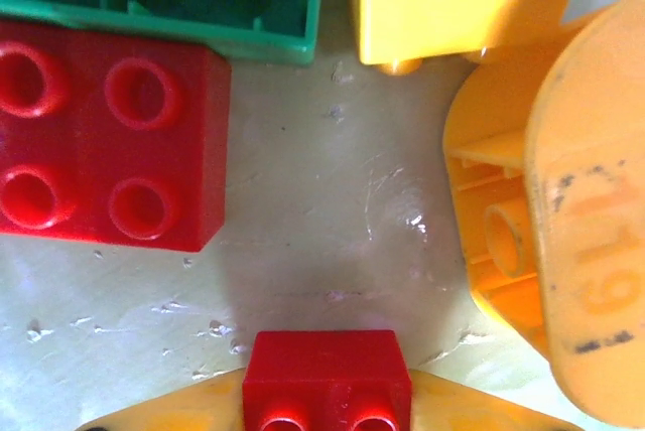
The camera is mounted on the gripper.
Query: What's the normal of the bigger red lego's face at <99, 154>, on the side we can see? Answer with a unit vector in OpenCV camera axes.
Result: (0.06, 0.21, -0.98)
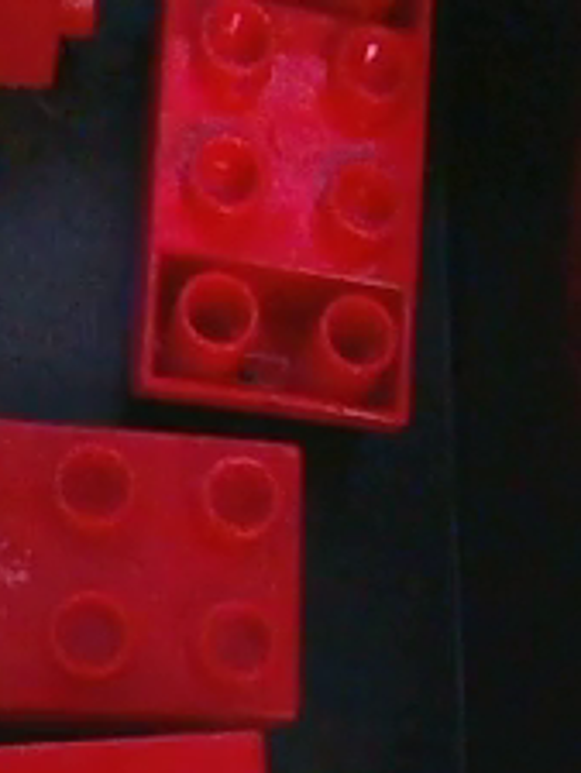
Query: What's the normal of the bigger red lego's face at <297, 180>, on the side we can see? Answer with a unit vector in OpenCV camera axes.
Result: (0.21, -0.33, -0.92)
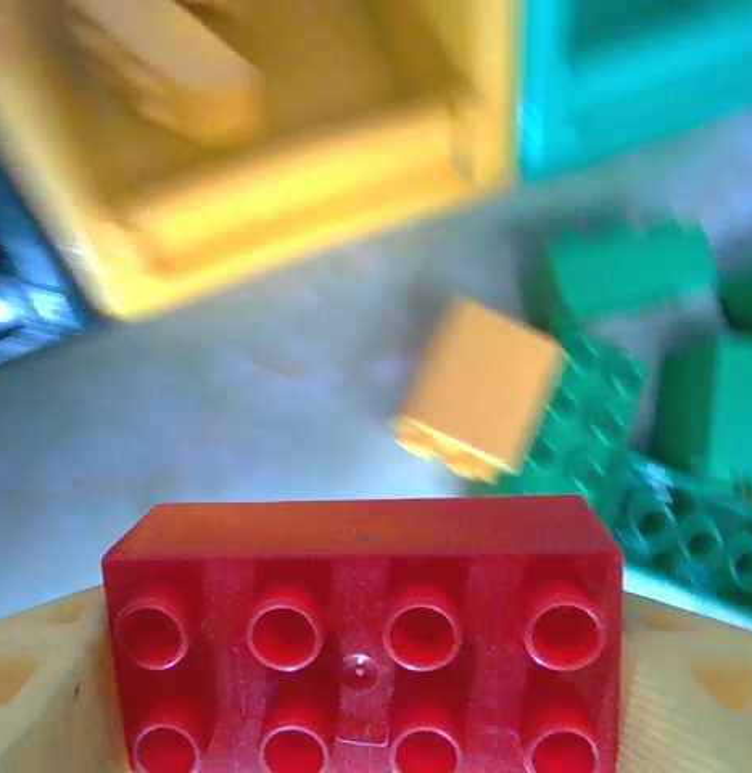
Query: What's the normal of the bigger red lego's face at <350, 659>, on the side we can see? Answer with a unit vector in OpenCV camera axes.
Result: (-0.01, 0.15, -0.99)
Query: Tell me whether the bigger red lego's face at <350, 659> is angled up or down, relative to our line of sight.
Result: down
